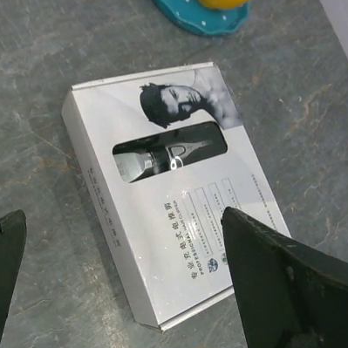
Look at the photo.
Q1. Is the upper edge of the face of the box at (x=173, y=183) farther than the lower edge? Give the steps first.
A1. Normal (right, down, forward): x=0.47, y=-0.28, z=-0.84
Result: Yes

